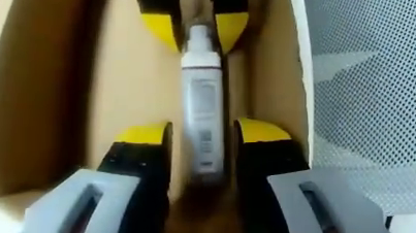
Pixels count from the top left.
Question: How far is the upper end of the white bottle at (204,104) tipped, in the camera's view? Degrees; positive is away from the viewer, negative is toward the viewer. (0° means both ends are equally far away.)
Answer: 6

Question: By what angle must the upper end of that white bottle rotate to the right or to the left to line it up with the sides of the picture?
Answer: turn it 3 degrees right

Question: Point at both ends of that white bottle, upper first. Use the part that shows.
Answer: (200,25) and (209,183)

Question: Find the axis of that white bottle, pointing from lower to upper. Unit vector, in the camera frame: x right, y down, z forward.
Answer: x=-0.06, y=-1.00, z=0.03

